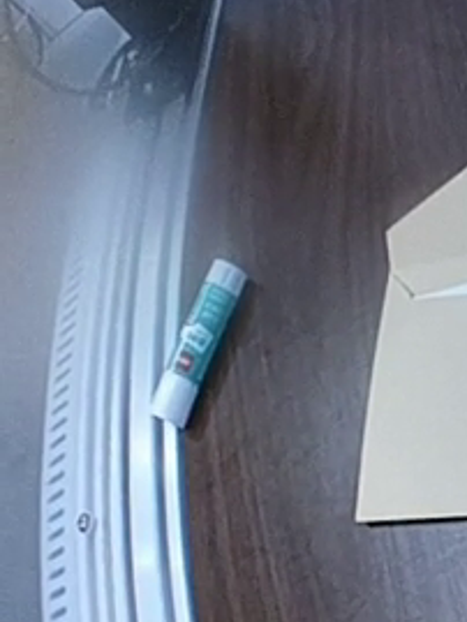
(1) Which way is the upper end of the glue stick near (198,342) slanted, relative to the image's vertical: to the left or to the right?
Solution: to the right
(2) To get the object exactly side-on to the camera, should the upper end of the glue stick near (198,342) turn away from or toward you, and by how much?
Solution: turn it 7° toward me
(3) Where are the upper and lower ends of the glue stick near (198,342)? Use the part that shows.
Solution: (233,265) and (166,421)
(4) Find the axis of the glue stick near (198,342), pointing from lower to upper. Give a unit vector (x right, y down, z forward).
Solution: (0.42, -0.89, 0.18)
